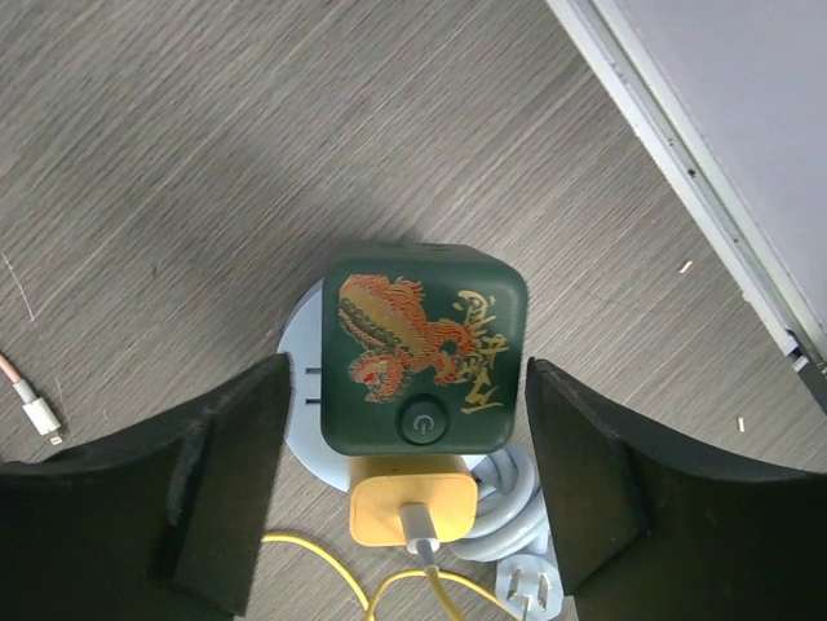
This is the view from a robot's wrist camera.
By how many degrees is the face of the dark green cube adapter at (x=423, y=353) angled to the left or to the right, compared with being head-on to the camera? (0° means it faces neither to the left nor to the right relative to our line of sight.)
9° right
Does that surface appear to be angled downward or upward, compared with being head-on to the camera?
down
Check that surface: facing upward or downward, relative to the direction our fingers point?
up
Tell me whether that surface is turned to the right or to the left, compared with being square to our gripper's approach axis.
right
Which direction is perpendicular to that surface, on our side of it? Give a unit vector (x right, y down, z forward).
x=0.13, y=0.22, z=-0.97
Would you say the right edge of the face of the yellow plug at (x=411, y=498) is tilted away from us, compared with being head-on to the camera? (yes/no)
yes
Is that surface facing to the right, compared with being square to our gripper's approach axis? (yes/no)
yes
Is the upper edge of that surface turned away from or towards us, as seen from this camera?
towards
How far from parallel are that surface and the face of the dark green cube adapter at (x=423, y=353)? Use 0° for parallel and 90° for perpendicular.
3°
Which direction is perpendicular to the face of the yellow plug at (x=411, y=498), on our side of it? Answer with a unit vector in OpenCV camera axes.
x=0.16, y=0.27, z=-0.95
